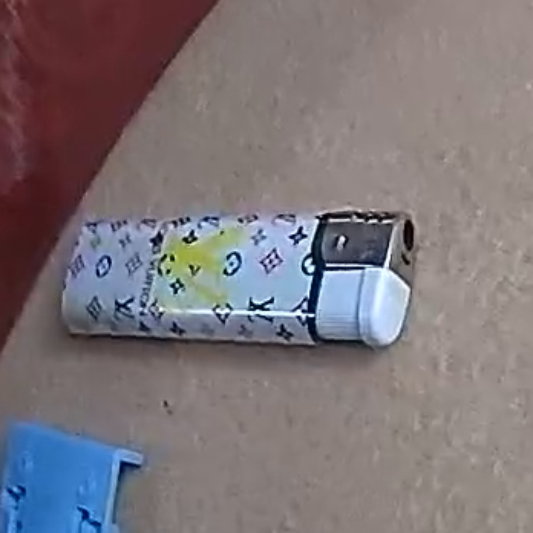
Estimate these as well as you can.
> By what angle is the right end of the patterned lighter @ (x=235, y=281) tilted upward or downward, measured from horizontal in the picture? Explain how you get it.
Ends: right (x=414, y=276); left (x=60, y=289)
Result: Up by 2°
